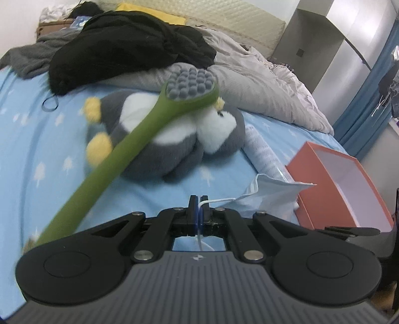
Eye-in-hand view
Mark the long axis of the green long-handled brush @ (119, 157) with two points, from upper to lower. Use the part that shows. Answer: (209, 72) and (44, 253)
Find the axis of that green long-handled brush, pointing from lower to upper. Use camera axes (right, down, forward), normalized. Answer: (0.51, -0.71, 0.48)
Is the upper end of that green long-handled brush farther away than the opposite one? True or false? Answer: True
